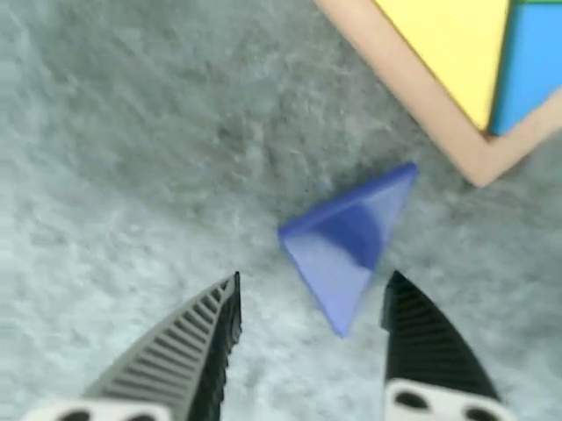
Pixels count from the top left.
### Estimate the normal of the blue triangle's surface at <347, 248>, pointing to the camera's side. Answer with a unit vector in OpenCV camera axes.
x=0.00, y=0.33, z=-0.95

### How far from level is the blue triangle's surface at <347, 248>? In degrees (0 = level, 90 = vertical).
4 deg

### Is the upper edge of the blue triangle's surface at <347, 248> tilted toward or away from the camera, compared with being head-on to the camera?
toward

